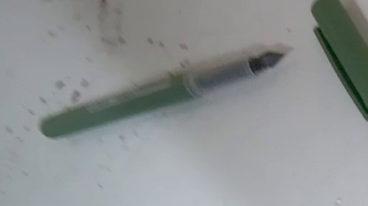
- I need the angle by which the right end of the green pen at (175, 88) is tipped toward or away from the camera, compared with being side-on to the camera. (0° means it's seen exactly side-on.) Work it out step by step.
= Ends: right (283, 53); left (41, 131)
Axis, left to right (right, down, forward): x=0.76, y=-0.29, z=-0.58
Result: 37° toward.
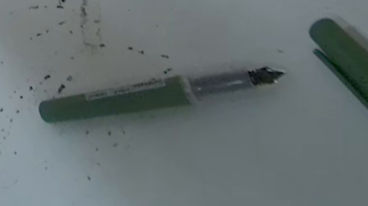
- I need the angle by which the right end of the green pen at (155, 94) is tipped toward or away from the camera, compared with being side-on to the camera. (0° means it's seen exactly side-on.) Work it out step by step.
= Ends: right (284, 73); left (40, 113)
Axis, left to right (right, down, forward): x=0.93, y=-0.28, z=-0.23
Result: 15° toward.
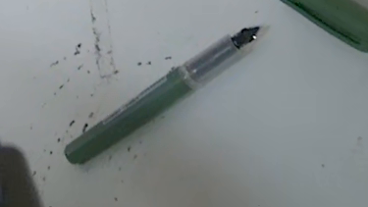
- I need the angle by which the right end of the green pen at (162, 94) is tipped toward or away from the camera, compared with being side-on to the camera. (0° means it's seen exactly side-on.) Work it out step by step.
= Ends: right (259, 25); left (68, 162)
Axis, left to right (right, down, forward): x=0.79, y=-0.55, z=-0.26
Result: 16° toward.
